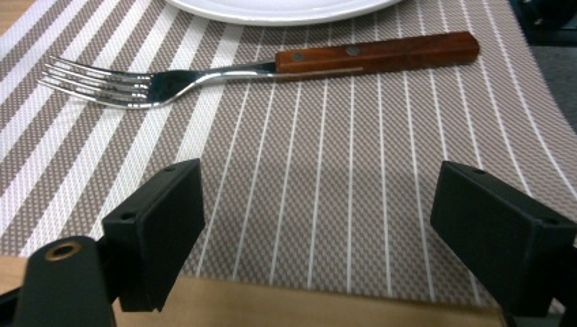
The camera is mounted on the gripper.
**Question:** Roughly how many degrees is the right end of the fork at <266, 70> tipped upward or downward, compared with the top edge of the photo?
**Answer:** 7° upward.

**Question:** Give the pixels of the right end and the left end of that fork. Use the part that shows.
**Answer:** <479, 43> and <45, 100>

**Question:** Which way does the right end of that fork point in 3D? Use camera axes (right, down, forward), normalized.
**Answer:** (0.99, -0.11, -0.06)

